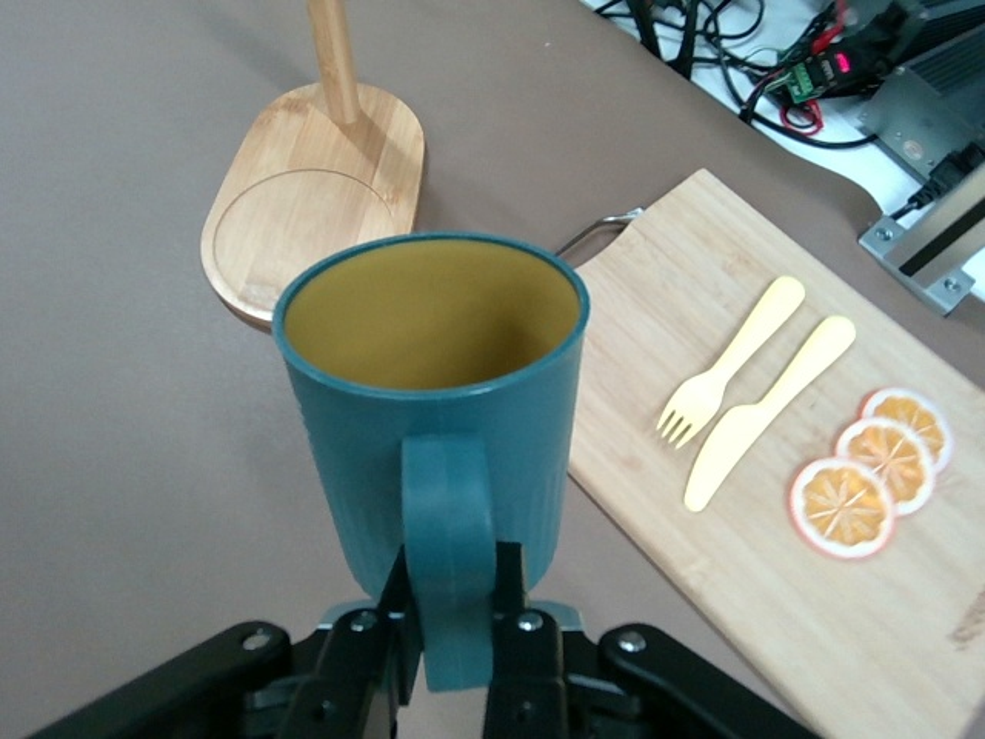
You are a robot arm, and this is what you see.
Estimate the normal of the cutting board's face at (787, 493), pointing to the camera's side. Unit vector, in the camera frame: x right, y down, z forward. x=0.05, y=-0.41, z=-0.91
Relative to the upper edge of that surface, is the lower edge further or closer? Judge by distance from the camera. Closer.
